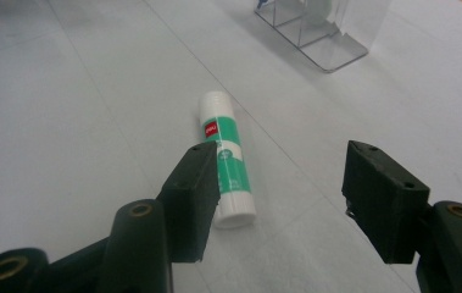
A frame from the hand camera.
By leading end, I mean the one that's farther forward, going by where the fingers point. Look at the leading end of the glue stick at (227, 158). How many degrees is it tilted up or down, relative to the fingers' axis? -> 40° up
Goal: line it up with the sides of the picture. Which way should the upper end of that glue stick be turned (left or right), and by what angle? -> turn it 12° right
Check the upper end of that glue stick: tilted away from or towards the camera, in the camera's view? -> away
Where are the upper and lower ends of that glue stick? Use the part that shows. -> (214, 91) and (241, 226)
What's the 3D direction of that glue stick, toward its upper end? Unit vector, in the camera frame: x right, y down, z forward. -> (-0.18, -0.82, 0.54)
